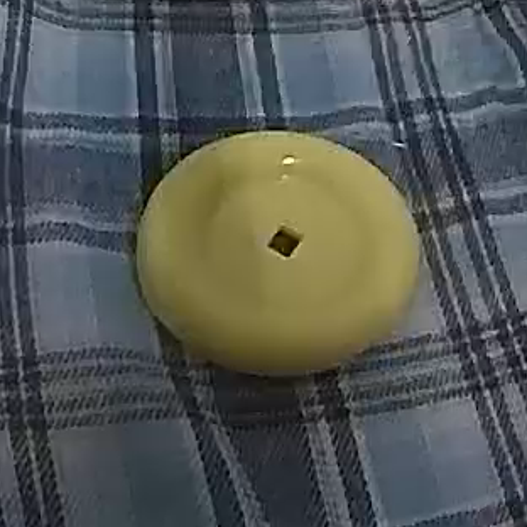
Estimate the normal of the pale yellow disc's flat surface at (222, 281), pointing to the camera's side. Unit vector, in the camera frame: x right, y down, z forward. (0.22, -0.45, -0.87)
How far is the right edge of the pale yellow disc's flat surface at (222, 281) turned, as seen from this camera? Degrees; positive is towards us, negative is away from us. -12
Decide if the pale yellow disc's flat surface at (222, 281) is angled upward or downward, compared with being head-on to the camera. upward
